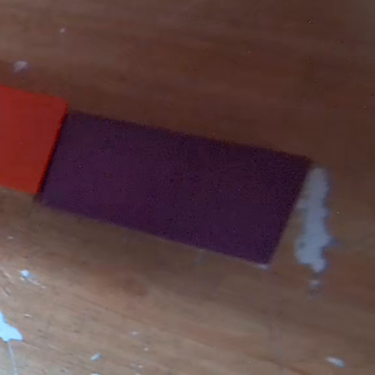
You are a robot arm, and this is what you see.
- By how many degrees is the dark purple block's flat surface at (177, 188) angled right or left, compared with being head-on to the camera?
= 21 deg right
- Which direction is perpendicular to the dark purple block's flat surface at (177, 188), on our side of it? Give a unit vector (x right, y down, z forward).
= (0.37, 0.09, -0.93)
